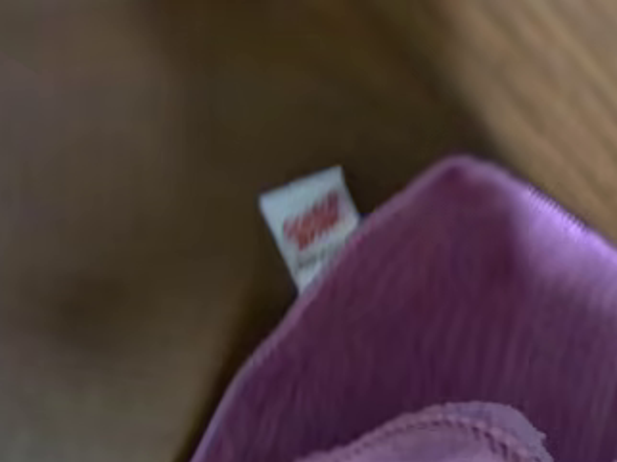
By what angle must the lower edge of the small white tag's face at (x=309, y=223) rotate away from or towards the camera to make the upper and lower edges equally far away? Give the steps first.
Normal (right, down, forward): (0.38, -0.02, -0.93)
Result: Turn it 2° away from the camera
